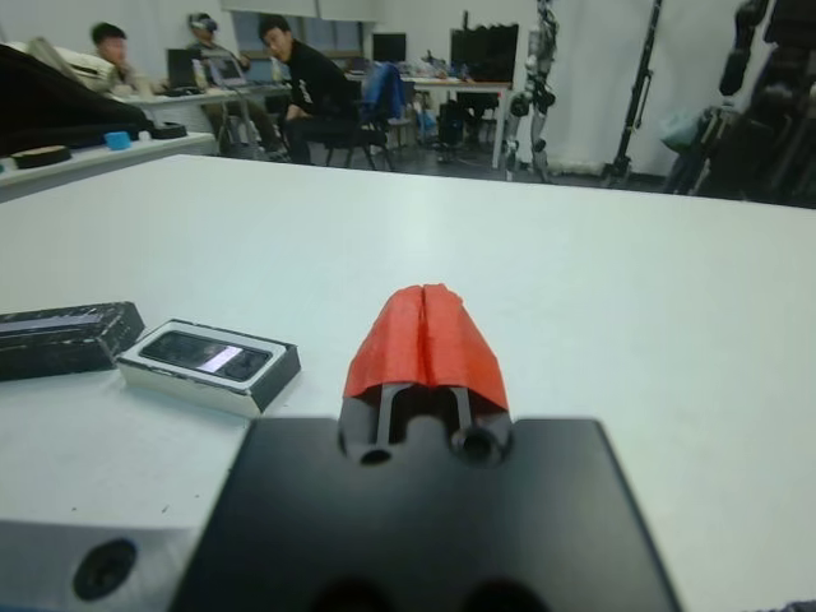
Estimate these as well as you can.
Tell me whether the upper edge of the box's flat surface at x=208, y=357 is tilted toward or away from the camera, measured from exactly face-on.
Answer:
Away from the camera.
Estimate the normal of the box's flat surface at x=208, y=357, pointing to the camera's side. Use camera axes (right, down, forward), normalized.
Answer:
[-0.03, -0.85, -0.52]
